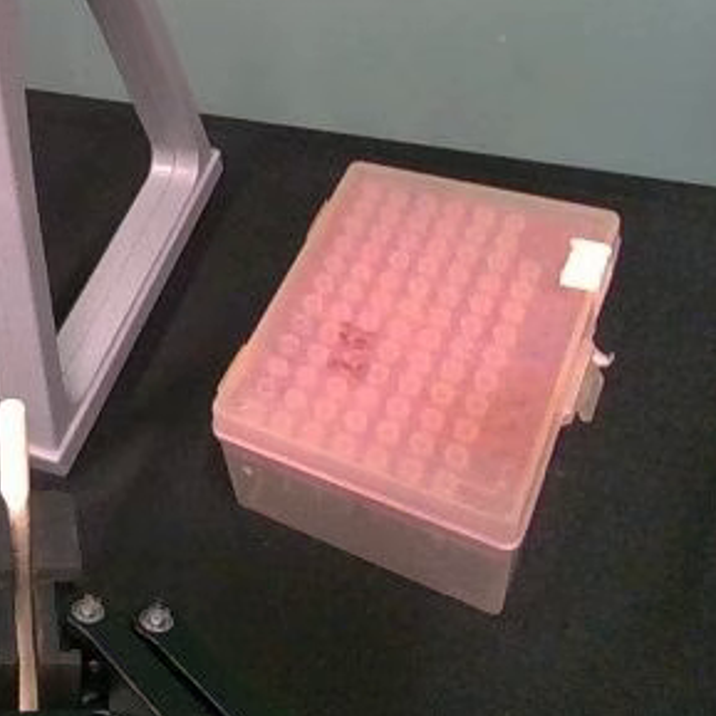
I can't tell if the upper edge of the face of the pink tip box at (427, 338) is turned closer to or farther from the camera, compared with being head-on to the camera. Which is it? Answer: farther
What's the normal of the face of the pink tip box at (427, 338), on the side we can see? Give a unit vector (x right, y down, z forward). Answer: x=-0.01, y=-0.58, z=-0.81
